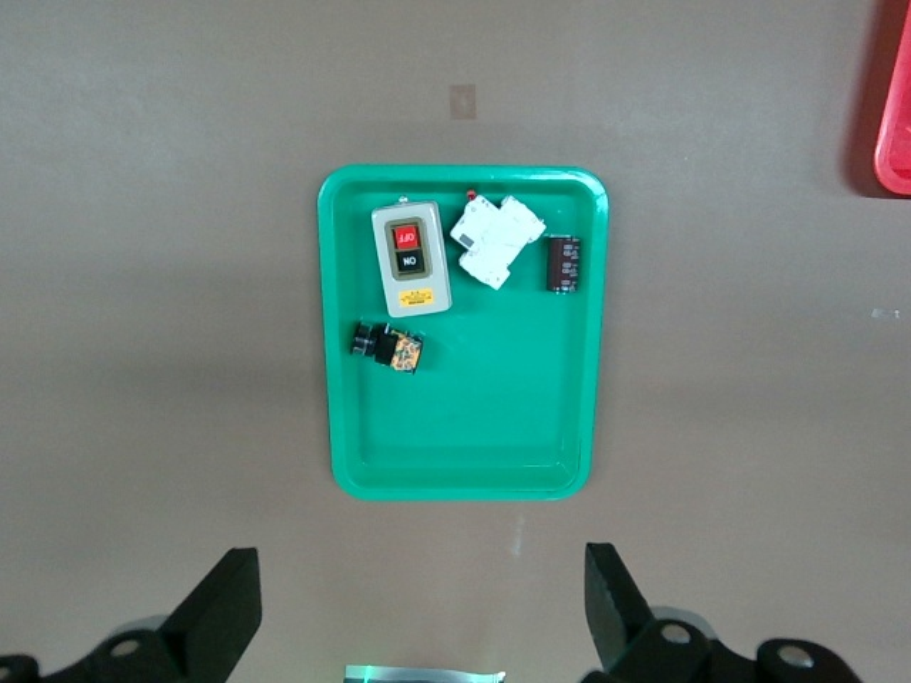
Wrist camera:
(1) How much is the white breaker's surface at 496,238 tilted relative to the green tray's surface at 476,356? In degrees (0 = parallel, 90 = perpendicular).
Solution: 1°
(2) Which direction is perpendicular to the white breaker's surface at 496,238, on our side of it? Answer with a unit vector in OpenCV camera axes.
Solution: x=0.03, y=0.24, z=-0.97
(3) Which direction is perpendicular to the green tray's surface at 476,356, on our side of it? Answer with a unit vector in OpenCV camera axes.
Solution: x=0.01, y=0.27, z=-0.96
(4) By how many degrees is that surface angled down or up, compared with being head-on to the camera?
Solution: 17° down
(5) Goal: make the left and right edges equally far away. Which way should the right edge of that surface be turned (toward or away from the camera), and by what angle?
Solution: turn it 3° toward the camera
